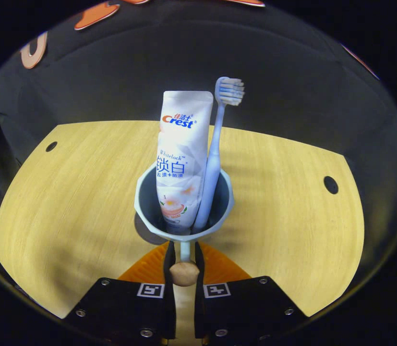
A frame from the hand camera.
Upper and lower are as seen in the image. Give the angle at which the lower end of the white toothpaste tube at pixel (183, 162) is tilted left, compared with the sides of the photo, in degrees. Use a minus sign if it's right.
4
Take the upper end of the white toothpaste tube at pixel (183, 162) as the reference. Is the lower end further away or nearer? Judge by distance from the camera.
Further away.
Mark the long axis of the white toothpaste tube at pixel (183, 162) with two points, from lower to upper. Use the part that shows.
(178, 234) and (187, 89)
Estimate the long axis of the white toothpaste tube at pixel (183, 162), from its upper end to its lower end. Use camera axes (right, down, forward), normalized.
[-0.09, 0.92, 0.39]
